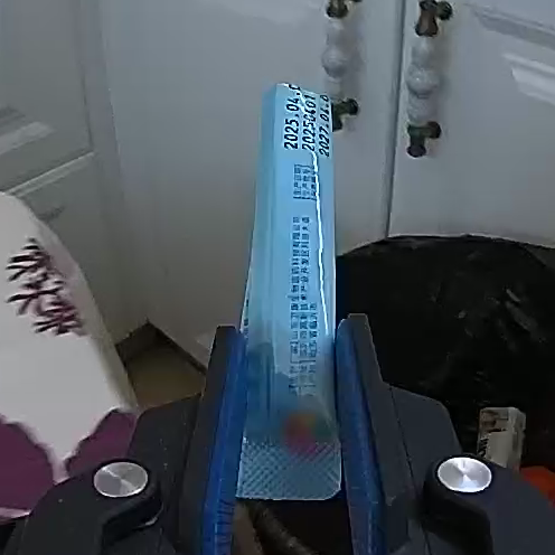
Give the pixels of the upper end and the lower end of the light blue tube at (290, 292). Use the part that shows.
(295, 84) and (286, 499)
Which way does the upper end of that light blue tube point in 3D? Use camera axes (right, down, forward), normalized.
x=0.03, y=-0.91, z=0.41
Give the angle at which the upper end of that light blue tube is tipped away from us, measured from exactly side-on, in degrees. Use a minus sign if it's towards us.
25
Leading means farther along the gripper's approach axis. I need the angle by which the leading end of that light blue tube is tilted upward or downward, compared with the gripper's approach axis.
42 deg upward.
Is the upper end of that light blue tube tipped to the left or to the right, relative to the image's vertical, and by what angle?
1 deg to the right.
